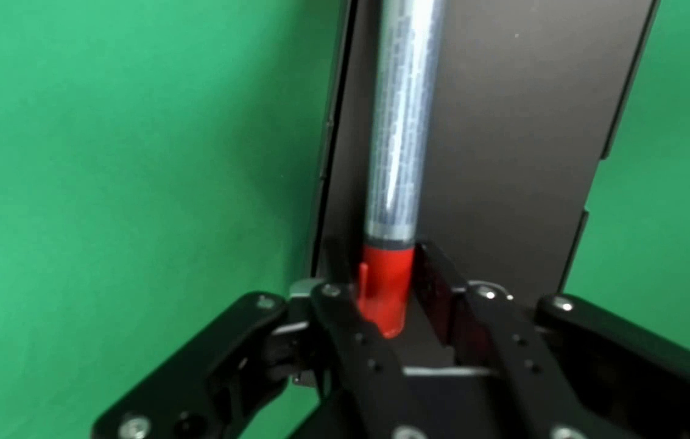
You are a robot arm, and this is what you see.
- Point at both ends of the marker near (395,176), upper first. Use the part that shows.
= (413,0) and (379,337)
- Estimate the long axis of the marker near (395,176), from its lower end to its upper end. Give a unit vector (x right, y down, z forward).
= (0.07, -0.96, -0.29)
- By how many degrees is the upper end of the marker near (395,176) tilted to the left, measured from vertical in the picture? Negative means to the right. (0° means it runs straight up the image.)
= -6
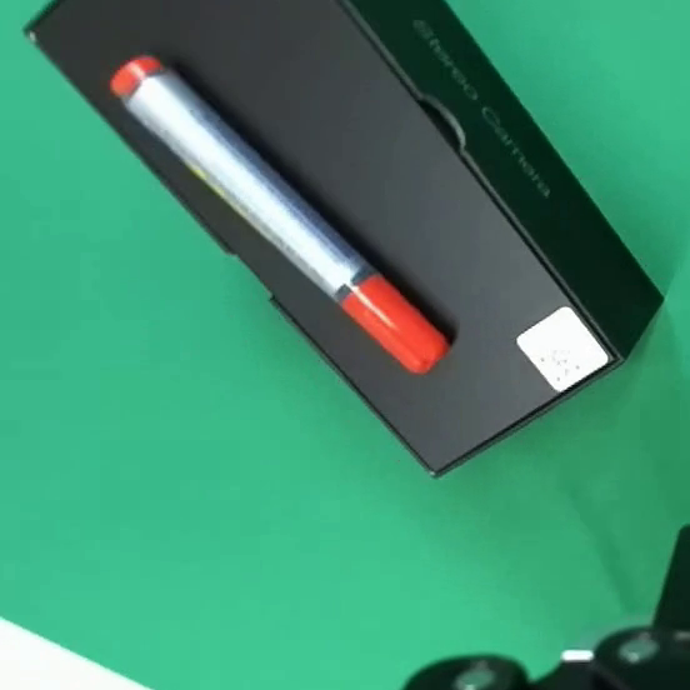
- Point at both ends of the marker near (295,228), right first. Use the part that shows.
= (435,363) and (124,64)
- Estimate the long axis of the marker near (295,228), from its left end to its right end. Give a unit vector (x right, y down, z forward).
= (0.69, 0.71, -0.11)
